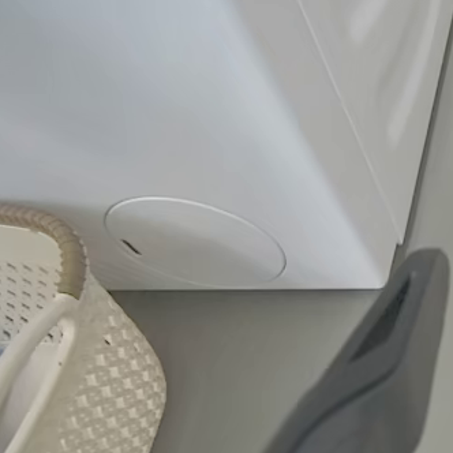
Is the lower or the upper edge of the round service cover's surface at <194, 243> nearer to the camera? Upper
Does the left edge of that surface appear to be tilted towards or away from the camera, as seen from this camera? Away
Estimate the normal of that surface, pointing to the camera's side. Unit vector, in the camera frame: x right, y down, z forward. [-0.28, 0.82, -0.50]
